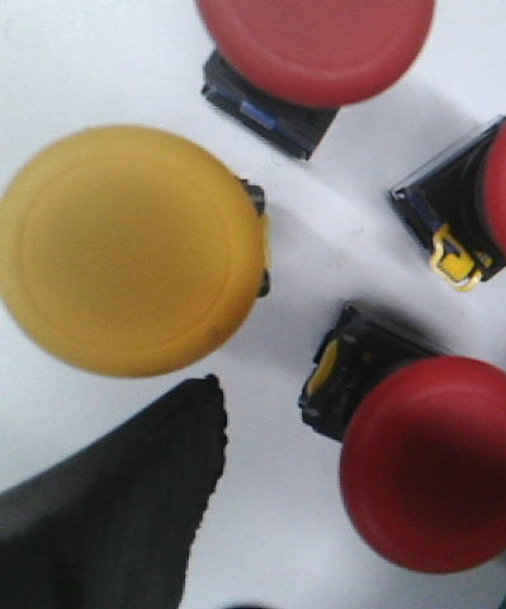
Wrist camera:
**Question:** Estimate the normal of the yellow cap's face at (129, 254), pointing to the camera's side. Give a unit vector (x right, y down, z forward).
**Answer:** [0.00, 0.09, -1.00]

